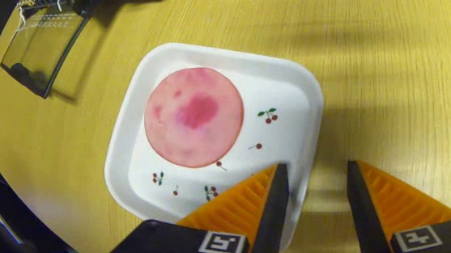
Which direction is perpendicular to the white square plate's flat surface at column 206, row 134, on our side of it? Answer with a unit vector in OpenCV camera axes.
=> (-0.42, -0.12, -0.90)
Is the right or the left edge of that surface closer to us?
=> The right edge
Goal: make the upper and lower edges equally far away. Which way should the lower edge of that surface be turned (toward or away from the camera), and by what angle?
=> Turn it away from the camera by 6°
